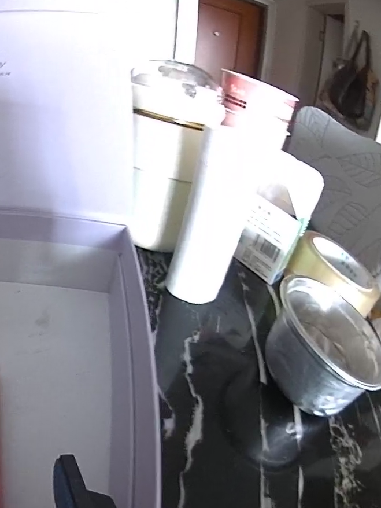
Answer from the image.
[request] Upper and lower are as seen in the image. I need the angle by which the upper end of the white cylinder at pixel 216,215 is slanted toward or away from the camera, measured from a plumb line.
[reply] toward the camera by 1°
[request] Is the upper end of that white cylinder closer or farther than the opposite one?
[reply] closer
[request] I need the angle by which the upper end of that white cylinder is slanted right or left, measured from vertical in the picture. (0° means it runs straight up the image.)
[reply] right by 15°
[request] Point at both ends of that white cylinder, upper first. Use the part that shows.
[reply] 236,128 and 188,302
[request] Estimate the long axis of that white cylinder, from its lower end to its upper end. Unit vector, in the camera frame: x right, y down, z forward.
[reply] [0.28, -0.84, -0.47]
